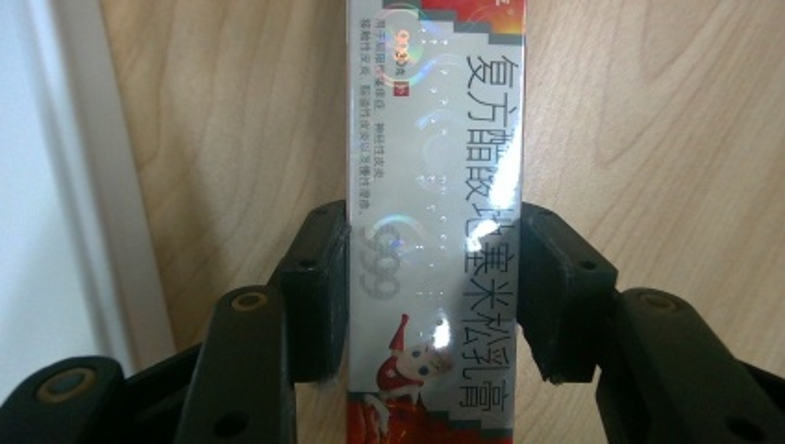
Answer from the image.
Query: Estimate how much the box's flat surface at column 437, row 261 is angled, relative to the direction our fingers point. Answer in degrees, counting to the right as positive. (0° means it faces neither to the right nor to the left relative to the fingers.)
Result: -1
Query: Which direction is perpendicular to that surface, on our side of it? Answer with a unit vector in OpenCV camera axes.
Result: x=-0.01, y=0.06, z=-1.00
